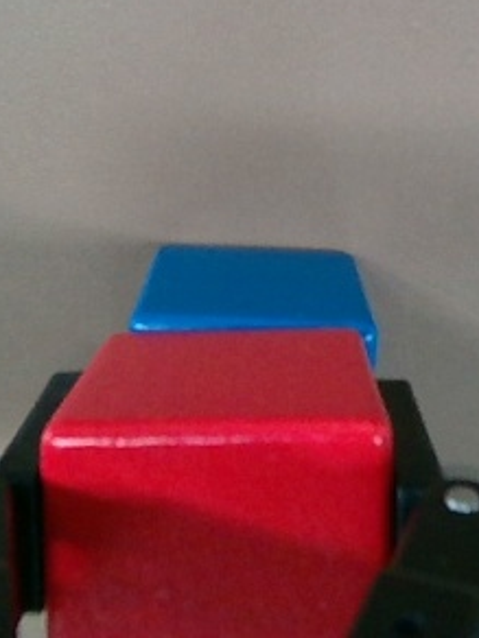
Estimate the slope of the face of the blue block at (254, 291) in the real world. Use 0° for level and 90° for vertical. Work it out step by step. Normal (right, down, forward): x=0.04, y=-0.91, z=-0.41
Up: x=-0.01, y=0.37, z=-0.93
Result: 87 degrees
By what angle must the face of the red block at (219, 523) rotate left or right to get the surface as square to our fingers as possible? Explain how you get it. Normal (right, down, forward): x=0.00, y=0.29, z=-0.96
Fingers: x=0.05, y=-0.34, z=0.94
Result: turn it 3 degrees left
